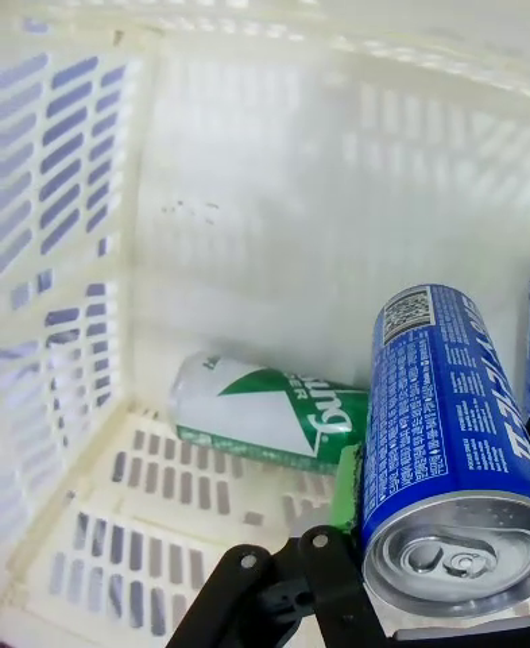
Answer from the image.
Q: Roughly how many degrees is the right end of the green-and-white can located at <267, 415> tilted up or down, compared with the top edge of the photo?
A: down by 14°
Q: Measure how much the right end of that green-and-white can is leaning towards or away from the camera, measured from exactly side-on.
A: towards the camera by 10°
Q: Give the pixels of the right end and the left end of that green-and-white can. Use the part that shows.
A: <364, 437> and <171, 390>
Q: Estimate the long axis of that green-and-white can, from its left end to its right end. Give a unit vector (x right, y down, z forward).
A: x=0.95, y=0.22, z=-0.21
